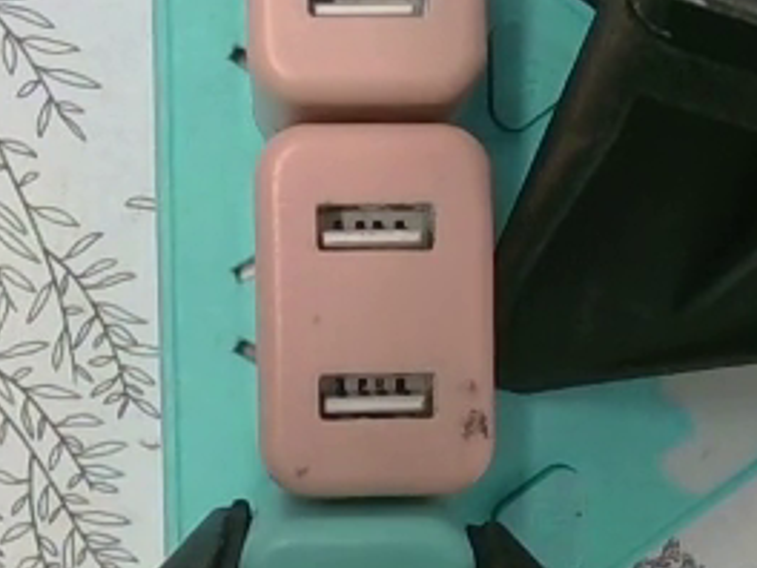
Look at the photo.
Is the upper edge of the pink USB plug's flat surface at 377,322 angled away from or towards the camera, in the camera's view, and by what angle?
2 degrees away from the camera

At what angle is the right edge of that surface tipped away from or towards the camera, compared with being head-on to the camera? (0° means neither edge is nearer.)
5 degrees away from the camera

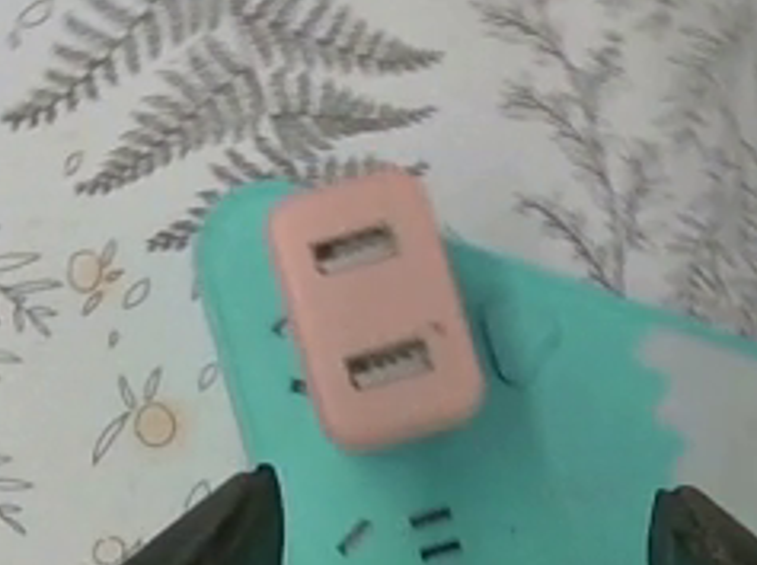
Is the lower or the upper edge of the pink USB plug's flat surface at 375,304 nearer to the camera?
the lower edge

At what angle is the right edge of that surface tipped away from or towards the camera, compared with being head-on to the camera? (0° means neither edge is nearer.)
4 degrees away from the camera

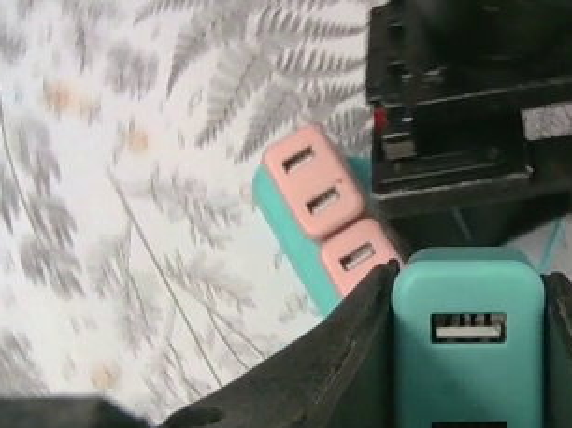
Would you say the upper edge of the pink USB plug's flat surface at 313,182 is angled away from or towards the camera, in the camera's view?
away from the camera

